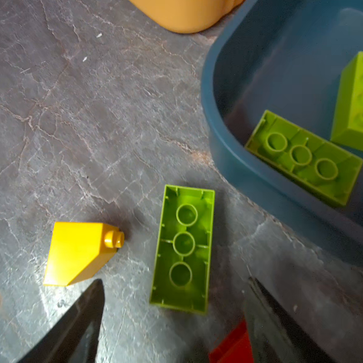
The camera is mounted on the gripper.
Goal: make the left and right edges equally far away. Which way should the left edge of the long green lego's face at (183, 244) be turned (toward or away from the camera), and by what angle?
turn it 1 degree away from the camera
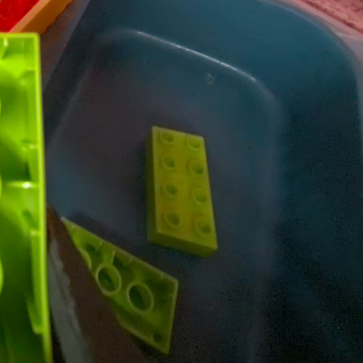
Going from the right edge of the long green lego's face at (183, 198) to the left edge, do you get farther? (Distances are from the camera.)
no
